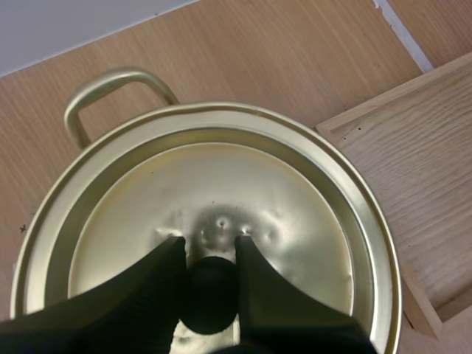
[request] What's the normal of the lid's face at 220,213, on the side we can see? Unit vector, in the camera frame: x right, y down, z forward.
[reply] [0.03, -0.15, -0.99]
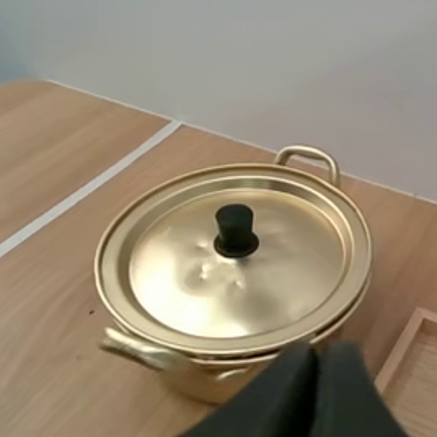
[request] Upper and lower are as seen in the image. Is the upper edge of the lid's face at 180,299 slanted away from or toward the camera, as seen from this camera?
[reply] away from the camera
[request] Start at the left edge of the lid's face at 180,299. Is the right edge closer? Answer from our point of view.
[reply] yes
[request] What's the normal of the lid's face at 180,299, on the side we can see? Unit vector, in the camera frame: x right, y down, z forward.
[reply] [-0.09, -0.76, -0.64]
